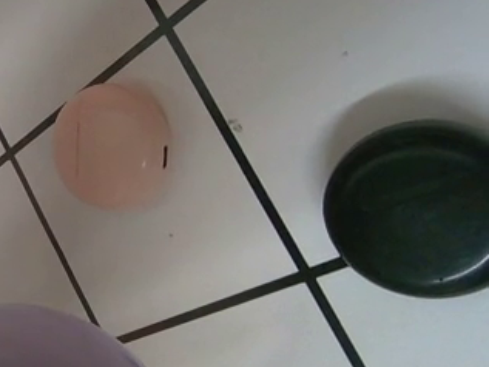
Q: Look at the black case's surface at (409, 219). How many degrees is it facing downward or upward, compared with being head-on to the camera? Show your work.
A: Normal (right, down, forward): [-0.39, 0.20, -0.90]
Result: 14 degrees downward
